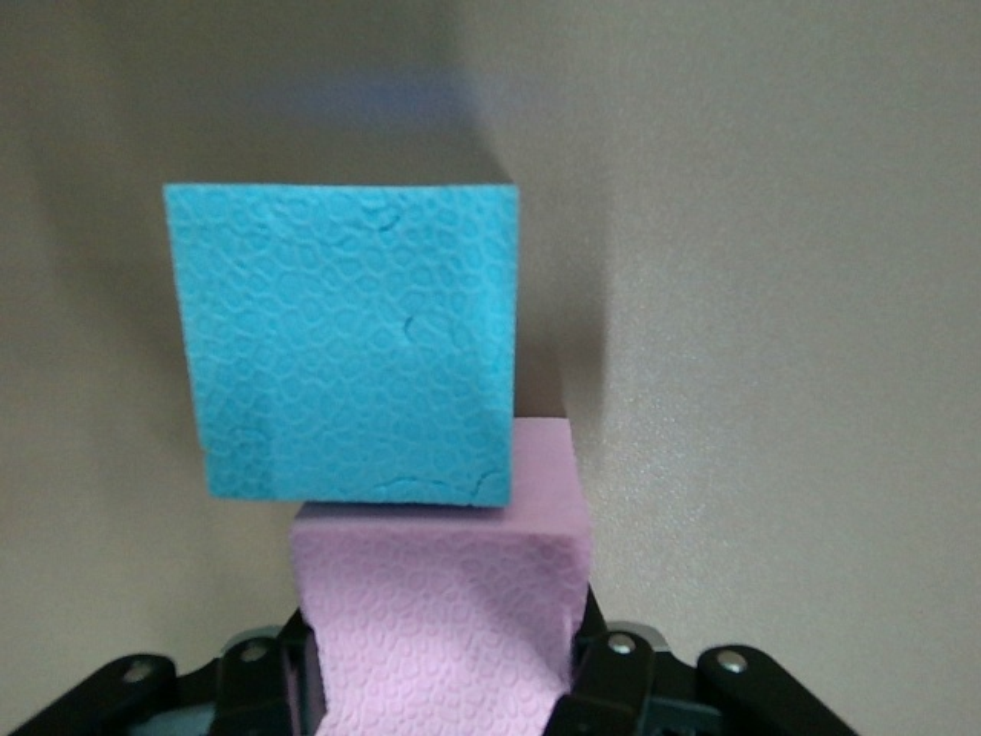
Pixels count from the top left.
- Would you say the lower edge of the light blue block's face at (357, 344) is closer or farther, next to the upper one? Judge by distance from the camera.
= farther
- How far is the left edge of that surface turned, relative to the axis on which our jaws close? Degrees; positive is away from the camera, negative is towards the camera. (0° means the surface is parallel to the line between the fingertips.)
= 2
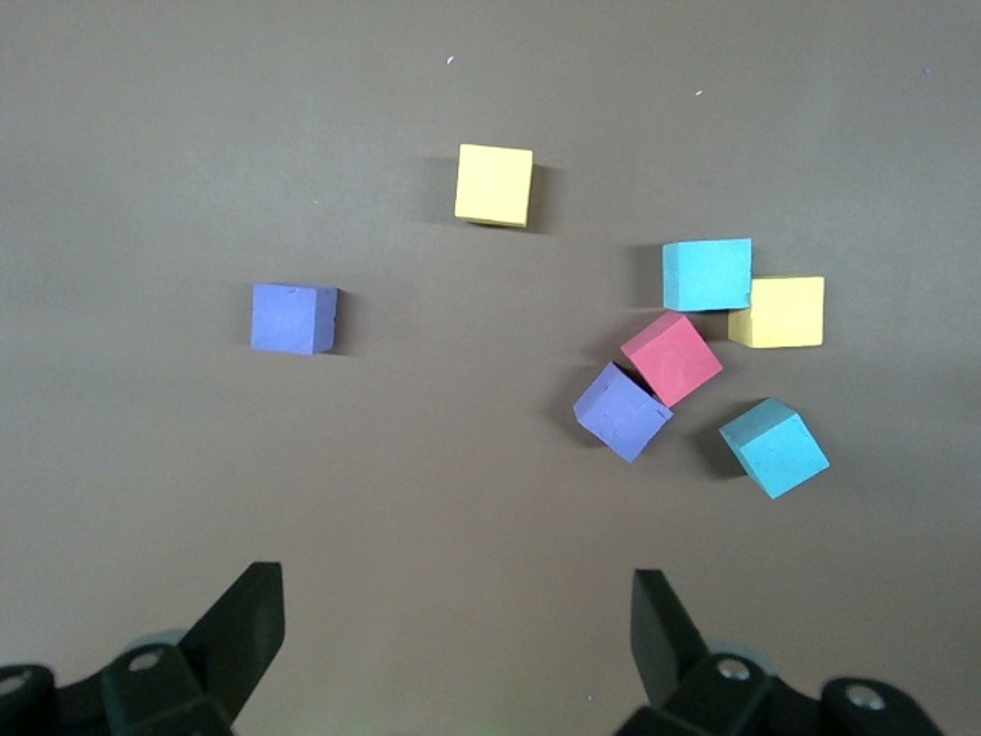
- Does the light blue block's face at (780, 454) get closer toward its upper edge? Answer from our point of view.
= yes
